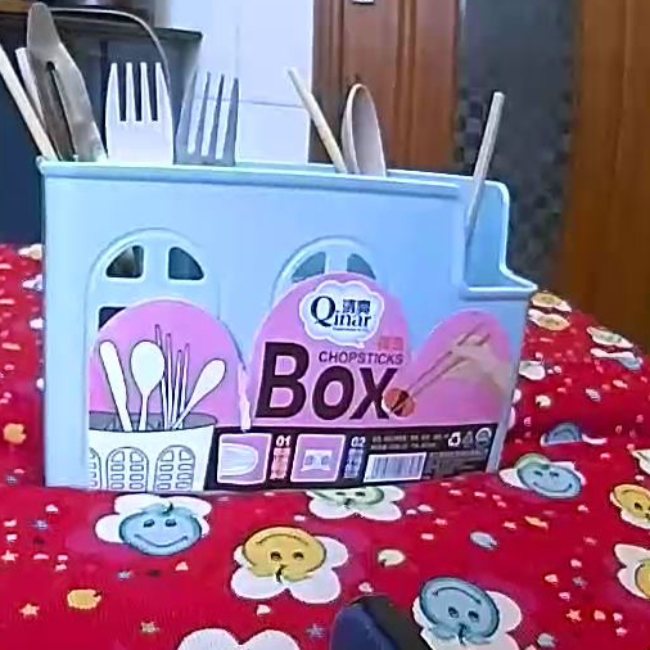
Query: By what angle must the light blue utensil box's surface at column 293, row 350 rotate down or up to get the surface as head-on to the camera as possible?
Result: Turn it 18° up.
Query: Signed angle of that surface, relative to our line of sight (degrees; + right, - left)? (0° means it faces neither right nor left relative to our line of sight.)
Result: 20
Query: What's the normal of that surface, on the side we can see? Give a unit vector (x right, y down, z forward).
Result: (0.36, 0.26, -0.90)
